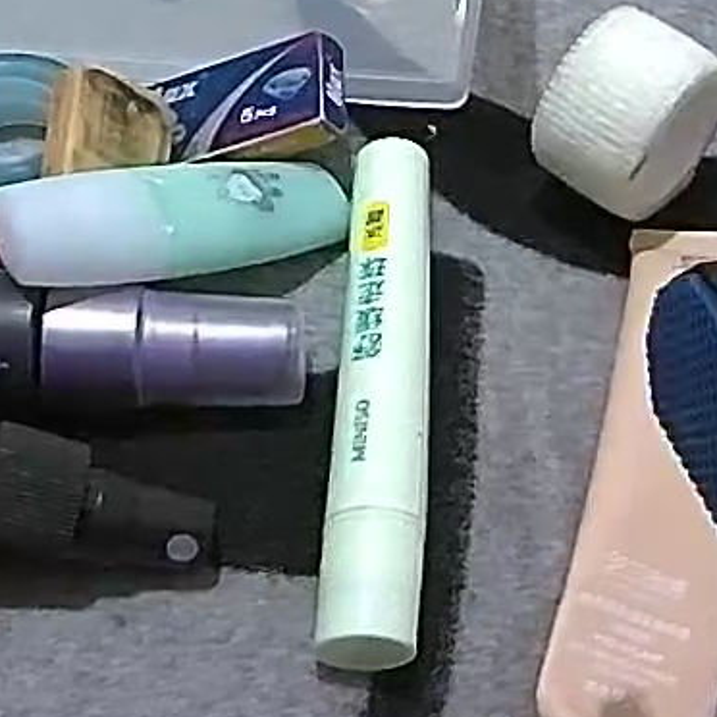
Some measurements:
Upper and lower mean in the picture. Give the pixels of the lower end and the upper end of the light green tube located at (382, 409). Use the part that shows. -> (365, 676) and (390, 139)
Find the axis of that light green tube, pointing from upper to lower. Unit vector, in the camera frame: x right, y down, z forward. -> [-0.04, 0.82, -0.57]
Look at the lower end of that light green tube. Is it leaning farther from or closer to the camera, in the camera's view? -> Closer.
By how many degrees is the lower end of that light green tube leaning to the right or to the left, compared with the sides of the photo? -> 3 degrees left.
